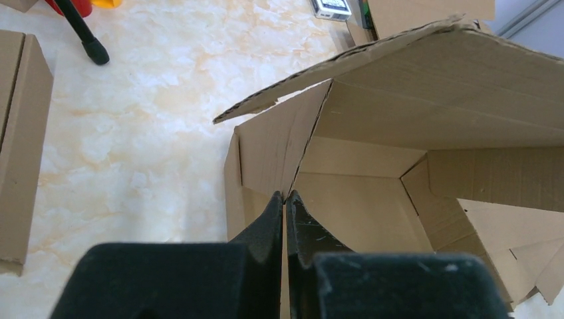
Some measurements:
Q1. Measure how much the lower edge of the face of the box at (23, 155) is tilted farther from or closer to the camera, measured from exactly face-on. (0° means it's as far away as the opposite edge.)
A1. farther by 1 degree

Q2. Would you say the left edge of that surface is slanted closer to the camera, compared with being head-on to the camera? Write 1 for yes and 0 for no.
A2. 1

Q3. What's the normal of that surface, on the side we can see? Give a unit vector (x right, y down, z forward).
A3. x=0.91, y=0.00, z=0.42

